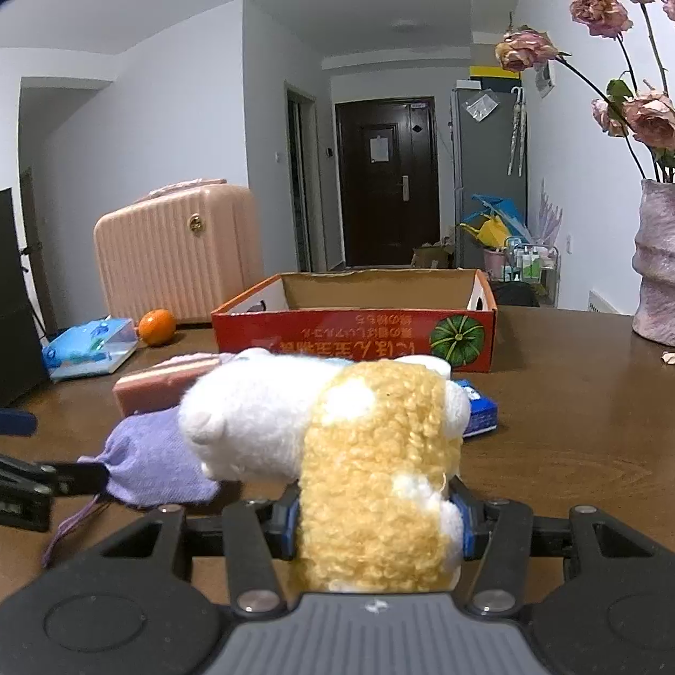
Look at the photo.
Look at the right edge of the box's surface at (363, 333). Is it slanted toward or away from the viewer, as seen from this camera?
Toward.
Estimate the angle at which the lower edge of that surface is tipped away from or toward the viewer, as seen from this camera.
22° away.
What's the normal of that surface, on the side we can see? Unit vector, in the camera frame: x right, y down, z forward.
(-0.24, 0.38, -0.89)
